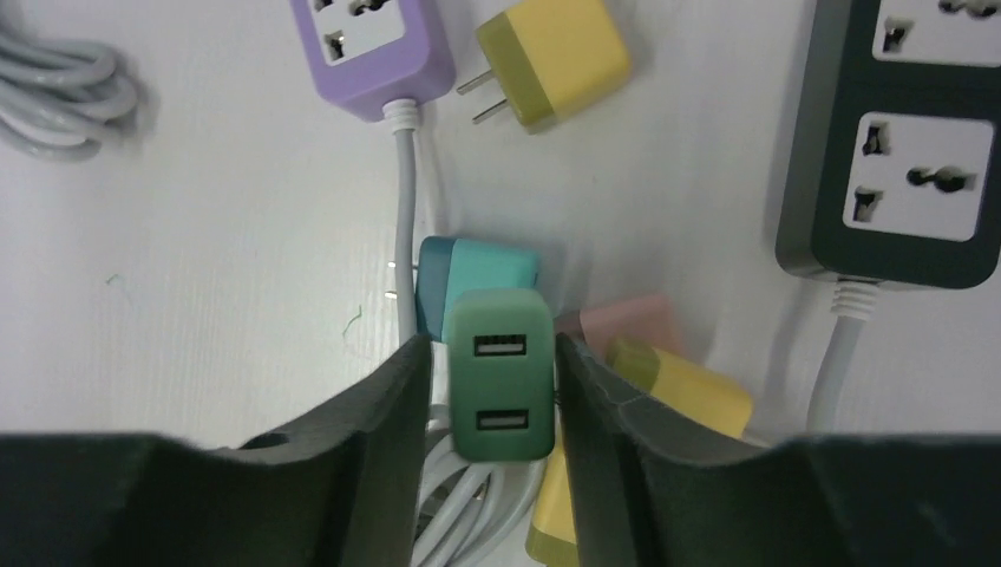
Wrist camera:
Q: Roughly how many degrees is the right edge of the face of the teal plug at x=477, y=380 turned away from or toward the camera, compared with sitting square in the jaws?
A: toward the camera by 2 degrees
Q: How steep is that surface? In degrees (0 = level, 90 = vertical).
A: 11 degrees
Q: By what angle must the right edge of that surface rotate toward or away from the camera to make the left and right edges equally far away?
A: turn it away from the camera by 5 degrees
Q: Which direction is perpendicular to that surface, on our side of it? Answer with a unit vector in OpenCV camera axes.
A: x=-0.03, y=0.02, z=-1.00
